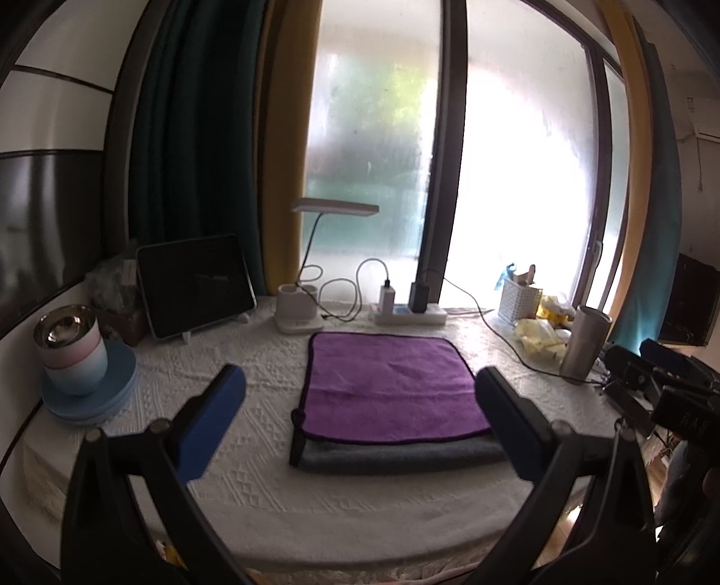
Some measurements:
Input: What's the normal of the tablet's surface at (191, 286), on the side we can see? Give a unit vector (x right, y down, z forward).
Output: x=0.79, y=-0.14, z=-0.59
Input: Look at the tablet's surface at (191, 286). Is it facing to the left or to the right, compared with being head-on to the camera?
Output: right
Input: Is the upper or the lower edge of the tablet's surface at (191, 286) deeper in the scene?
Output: upper
